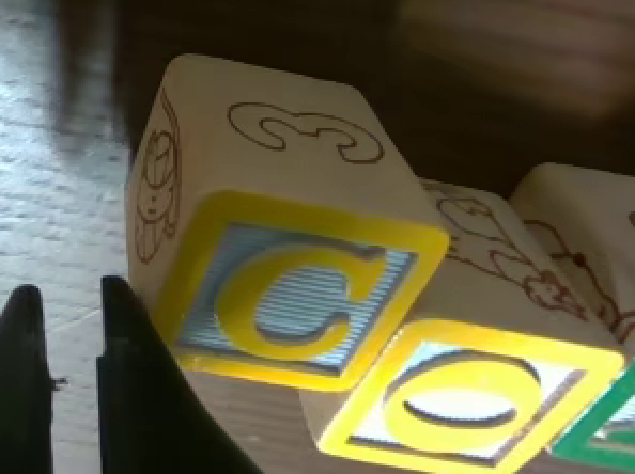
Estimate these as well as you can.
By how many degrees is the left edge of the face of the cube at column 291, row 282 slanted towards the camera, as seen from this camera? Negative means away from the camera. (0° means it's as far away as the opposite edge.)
15
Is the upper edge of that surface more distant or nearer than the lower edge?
Nearer
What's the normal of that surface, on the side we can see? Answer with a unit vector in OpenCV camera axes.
(0.22, 0.63, -0.75)
